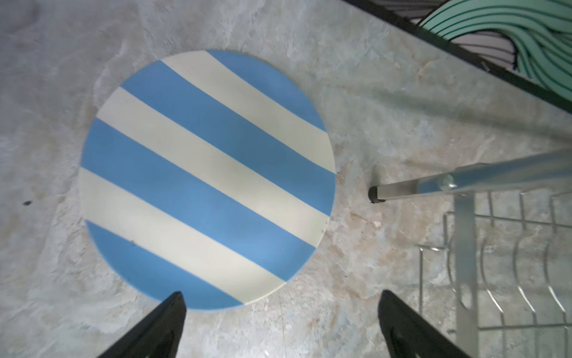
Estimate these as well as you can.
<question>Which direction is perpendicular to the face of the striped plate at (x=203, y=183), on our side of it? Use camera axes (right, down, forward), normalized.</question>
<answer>[0.20, -0.14, -0.97]</answer>
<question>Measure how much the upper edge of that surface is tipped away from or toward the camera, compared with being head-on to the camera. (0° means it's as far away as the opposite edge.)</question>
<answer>away from the camera by 7 deg</answer>
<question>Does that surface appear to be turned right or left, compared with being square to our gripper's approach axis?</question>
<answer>right</answer>
